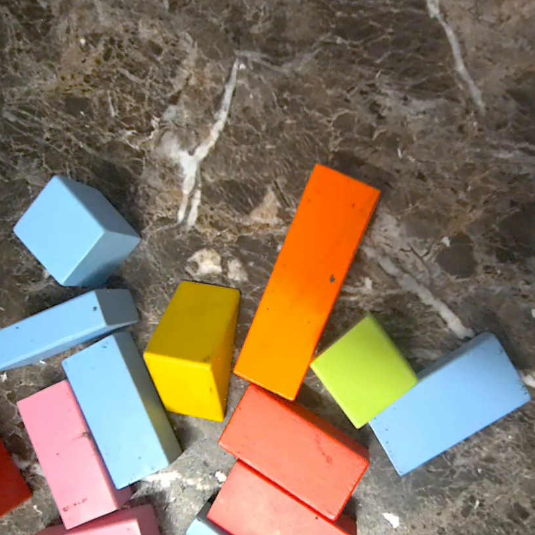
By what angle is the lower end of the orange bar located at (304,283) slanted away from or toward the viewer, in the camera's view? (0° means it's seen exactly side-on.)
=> Away by 2 degrees.
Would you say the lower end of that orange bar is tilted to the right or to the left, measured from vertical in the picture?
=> Left.
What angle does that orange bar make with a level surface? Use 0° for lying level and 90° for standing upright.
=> 1 degree.
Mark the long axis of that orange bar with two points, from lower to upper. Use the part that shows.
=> (262,387) and (348,176)
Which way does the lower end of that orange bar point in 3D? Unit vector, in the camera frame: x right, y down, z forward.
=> x=-0.40, y=0.92, z=0.04
